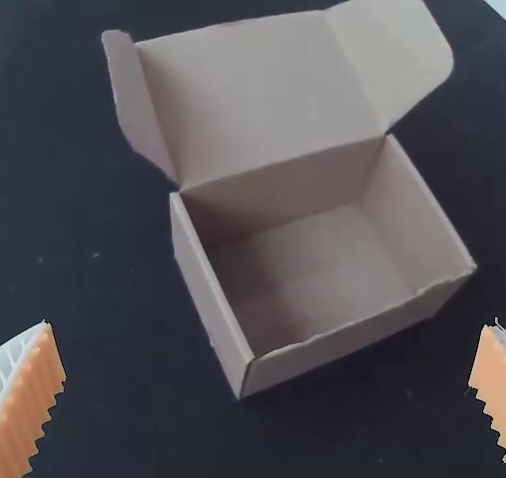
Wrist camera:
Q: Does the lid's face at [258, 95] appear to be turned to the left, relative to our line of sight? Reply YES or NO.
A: NO
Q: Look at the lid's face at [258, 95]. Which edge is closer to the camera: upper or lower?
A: Lower.
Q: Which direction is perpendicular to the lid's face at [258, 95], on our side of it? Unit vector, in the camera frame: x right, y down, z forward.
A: [0.24, -0.26, -0.94]
